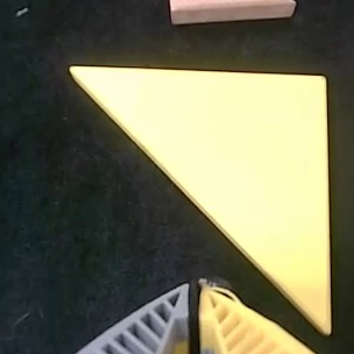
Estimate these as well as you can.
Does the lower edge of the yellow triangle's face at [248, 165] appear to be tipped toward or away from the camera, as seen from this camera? toward
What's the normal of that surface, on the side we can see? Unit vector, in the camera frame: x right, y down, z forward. (-0.07, -0.18, -0.98)
